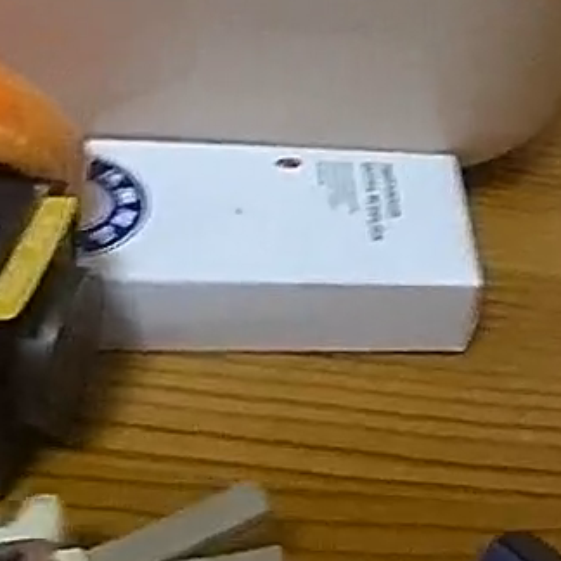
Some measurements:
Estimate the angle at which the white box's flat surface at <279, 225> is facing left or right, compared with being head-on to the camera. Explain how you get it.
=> Normal (right, down, forward): (0.08, -0.69, -0.72)
Result: 6 degrees right
